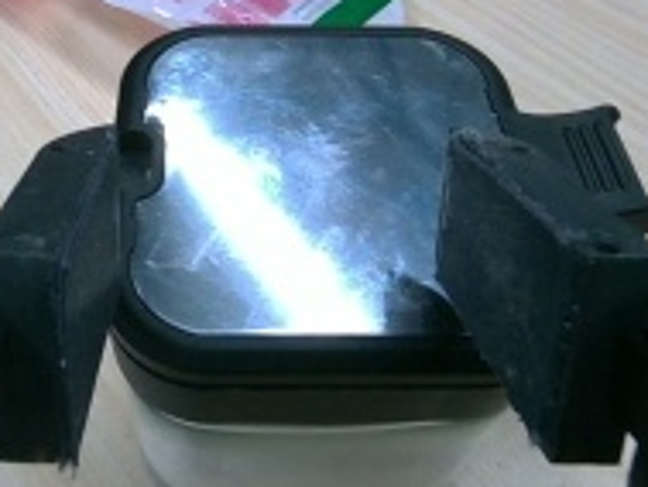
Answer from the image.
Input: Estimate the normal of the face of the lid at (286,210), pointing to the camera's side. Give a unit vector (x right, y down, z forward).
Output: x=0.12, y=-0.55, z=-0.83
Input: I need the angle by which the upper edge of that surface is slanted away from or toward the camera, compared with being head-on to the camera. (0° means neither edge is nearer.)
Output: away from the camera by 36°
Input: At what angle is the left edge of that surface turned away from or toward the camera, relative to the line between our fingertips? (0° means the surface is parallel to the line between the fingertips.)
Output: 0°
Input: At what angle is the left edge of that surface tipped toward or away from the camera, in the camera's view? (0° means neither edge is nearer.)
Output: toward the camera by 6°
